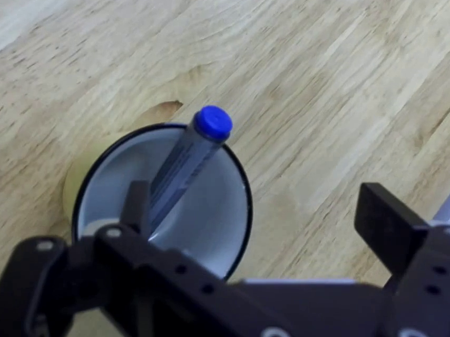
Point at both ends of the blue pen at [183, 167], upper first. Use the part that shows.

[222, 109] and [142, 225]

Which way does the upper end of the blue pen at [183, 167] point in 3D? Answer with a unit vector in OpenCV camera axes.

[0.52, -0.66, -0.54]

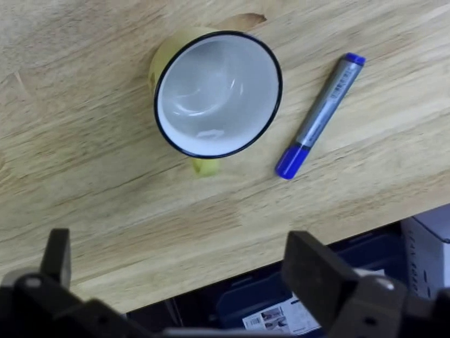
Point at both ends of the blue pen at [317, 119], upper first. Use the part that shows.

[356, 54] and [282, 177]

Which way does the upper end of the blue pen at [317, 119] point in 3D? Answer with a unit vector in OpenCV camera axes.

[0.42, -0.86, -0.30]

